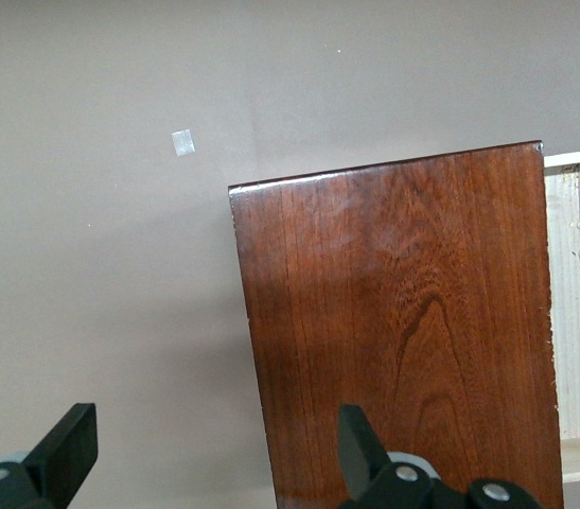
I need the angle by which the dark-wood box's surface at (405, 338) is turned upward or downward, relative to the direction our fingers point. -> 2 degrees down
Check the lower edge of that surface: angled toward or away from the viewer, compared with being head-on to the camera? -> away
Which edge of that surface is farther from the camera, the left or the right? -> right
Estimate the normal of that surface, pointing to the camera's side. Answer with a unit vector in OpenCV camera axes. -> (0.10, 0.12, -0.99)
